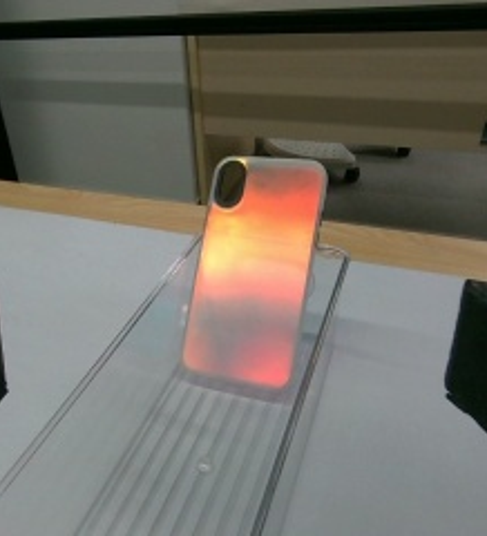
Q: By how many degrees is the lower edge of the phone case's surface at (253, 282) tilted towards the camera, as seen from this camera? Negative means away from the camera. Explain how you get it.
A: Normal (right, down, forward): [-0.21, -0.12, -0.97]
Result: 6
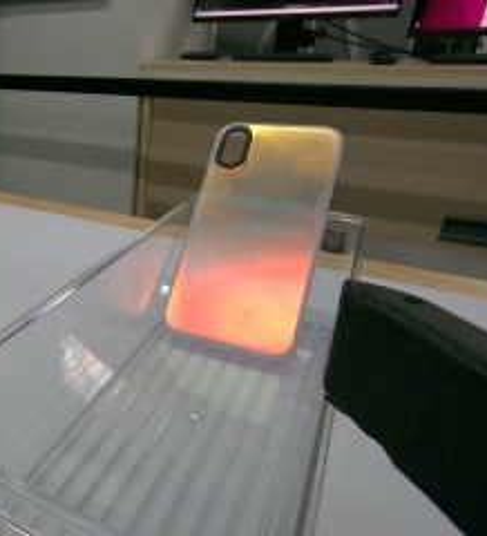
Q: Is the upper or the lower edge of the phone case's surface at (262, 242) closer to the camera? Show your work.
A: Normal (right, down, forward): [-0.02, -0.32, -0.95]
Result: Lower
